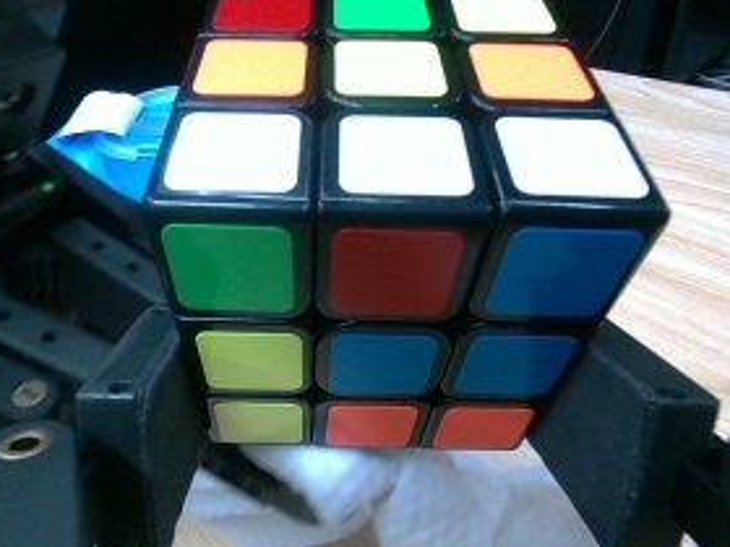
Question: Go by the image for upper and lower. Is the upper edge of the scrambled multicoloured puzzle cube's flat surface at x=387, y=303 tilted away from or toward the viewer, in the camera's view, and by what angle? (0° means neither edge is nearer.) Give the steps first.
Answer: Normal (right, down, forward): x=0.07, y=0.73, z=-0.68
Result: 50 deg toward

